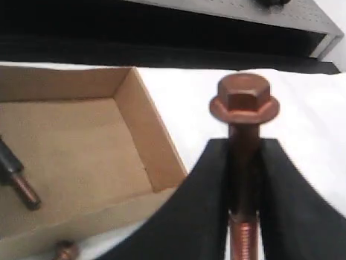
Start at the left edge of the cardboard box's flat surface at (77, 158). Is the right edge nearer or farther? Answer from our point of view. farther
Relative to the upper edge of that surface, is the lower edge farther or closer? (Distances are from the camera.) closer
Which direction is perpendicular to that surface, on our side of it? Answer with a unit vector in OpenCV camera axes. x=0.41, y=-0.61, z=-0.68
